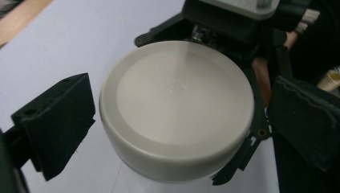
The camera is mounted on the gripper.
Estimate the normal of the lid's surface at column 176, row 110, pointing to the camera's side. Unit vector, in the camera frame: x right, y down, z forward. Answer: [0.00, -0.56, -0.83]
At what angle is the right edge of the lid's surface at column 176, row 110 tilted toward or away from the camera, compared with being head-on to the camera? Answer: 2 degrees away from the camera.
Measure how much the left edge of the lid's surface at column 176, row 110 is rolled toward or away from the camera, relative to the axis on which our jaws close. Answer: 0 degrees.
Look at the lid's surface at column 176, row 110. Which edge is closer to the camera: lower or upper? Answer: The lower edge.
